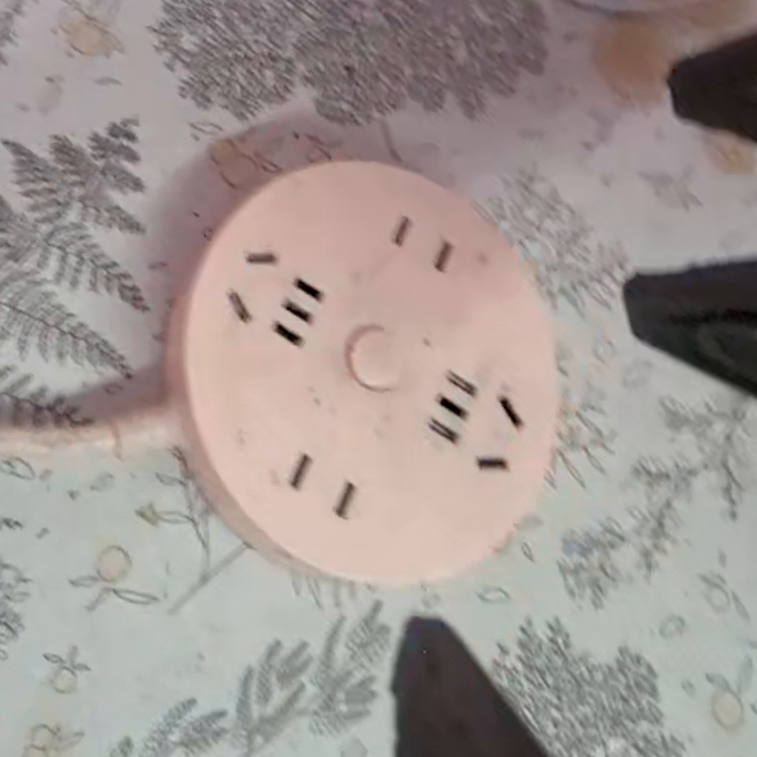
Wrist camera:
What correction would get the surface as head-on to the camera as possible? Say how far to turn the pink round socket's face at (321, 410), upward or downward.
turn it down by 5°
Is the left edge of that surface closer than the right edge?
yes
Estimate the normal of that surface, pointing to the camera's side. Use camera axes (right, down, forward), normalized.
[0.34, -0.11, -0.93]
